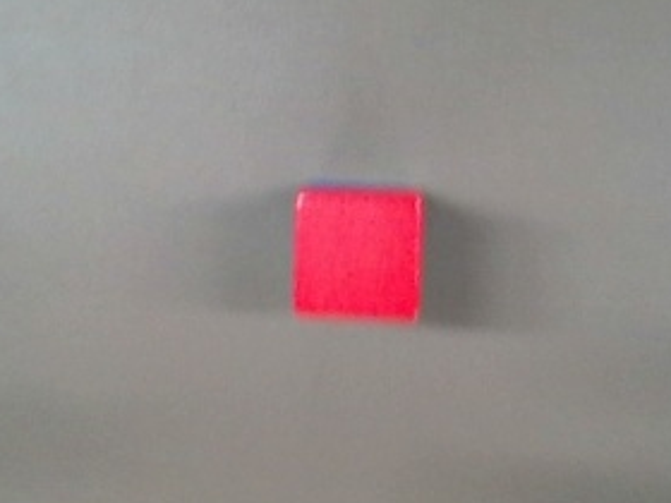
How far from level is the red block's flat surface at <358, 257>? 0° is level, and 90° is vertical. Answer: 4 degrees
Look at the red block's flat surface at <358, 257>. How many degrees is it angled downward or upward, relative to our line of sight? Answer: Down by 2 degrees
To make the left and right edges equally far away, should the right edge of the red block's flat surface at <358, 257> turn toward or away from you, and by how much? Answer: Turn it away from me by 5 degrees
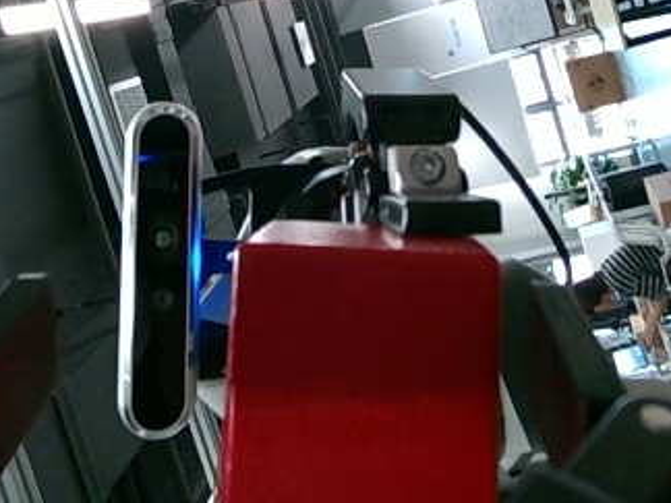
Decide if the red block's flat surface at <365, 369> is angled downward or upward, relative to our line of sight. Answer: Down
